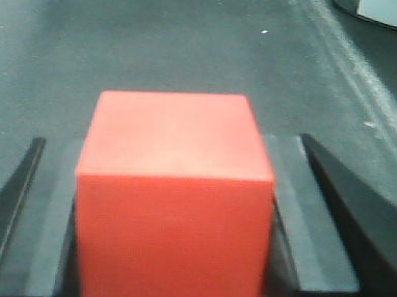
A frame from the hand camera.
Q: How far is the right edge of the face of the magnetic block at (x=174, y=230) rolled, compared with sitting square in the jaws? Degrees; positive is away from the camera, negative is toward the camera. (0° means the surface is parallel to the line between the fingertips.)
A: -1
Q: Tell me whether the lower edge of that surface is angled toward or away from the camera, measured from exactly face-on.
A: Away.
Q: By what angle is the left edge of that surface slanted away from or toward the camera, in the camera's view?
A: 0 degrees.
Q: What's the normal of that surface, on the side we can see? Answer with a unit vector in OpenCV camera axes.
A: [0.05, 0.46, -0.89]
